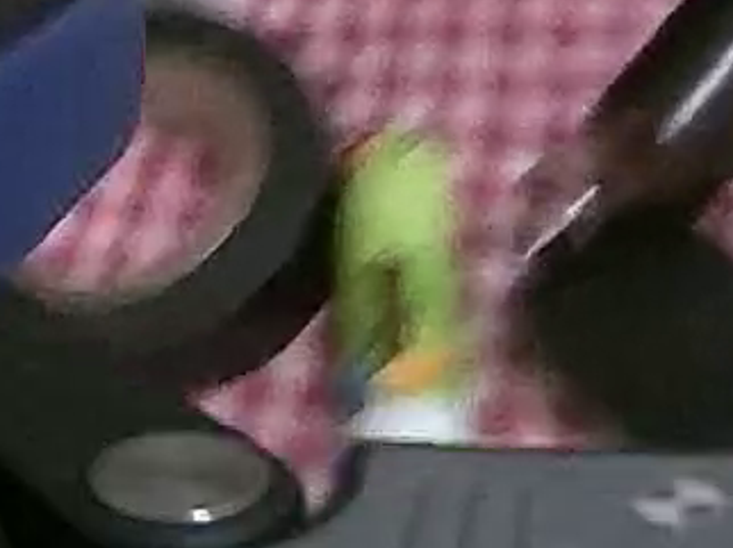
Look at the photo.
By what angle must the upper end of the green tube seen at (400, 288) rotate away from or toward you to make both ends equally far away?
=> Turn it 30° toward me.
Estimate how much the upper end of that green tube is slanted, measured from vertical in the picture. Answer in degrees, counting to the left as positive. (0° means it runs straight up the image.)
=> 3
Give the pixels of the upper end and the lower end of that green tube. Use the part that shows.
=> (392, 128) and (410, 448)
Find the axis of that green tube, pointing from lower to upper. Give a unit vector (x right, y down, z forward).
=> x=-0.02, y=-0.87, z=0.50
